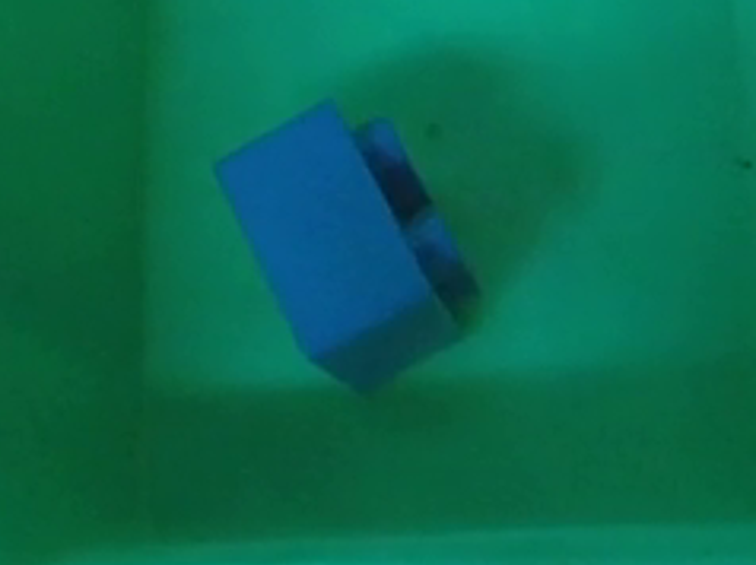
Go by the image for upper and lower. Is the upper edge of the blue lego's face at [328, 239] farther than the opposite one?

Yes.

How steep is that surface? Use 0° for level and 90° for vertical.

1°.

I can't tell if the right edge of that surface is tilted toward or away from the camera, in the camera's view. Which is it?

Toward the camera.

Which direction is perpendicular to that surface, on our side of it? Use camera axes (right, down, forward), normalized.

x=-0.20, y=-0.20, z=-0.96

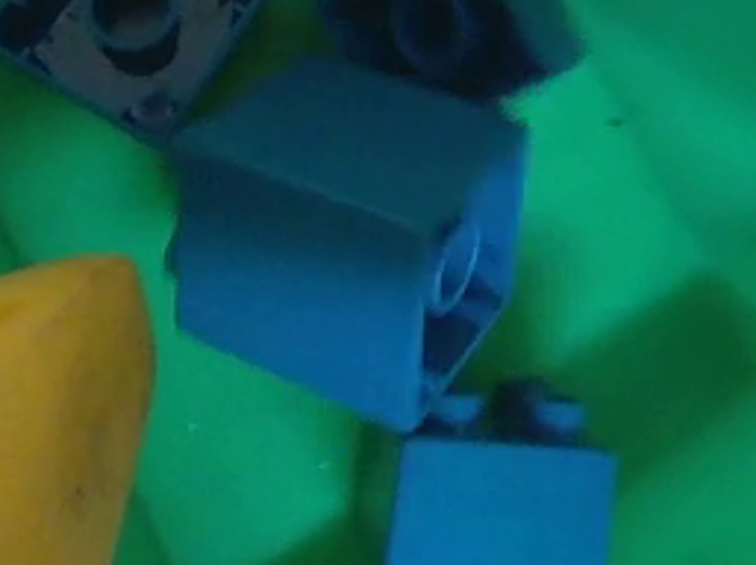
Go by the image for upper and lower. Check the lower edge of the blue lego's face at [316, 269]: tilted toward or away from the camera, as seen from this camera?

Away from the camera.

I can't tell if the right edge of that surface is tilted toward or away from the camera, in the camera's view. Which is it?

Toward the camera.

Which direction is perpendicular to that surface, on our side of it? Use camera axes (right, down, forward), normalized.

x=-0.45, y=0.38, z=-0.81

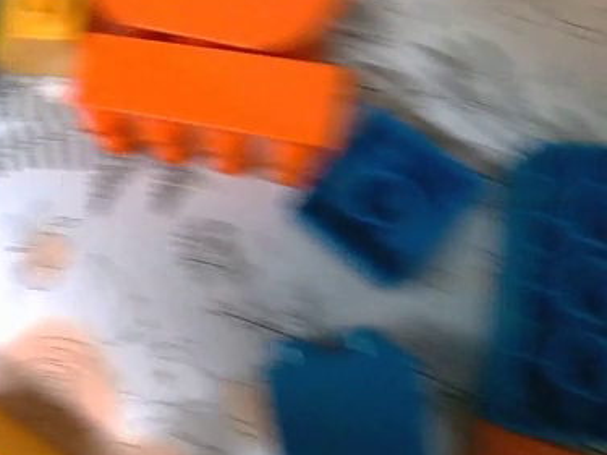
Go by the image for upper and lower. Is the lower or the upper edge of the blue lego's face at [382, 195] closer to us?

The lower edge.

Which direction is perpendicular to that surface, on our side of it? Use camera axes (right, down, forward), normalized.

x=0.02, y=-0.09, z=-1.00

